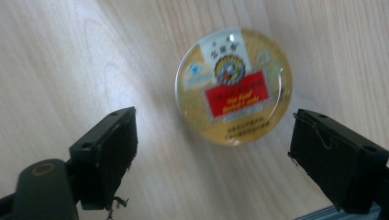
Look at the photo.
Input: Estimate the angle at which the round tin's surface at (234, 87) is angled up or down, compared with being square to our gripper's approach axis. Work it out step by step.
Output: Normal (right, down, forward): x=0.08, y=0.21, z=-0.98
Fingers: x=-0.01, y=-0.31, z=0.95
Result: Up by 6°.
